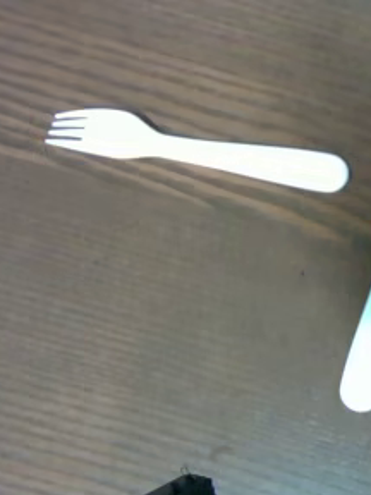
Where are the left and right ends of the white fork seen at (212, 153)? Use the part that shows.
(46, 122) and (347, 178)
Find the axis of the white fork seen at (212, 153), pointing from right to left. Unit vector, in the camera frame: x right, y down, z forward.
(-0.91, -0.15, 0.38)
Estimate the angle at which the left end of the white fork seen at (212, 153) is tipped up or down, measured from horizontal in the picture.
Up by 10 deg.
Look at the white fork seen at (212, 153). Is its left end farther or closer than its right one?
Farther.
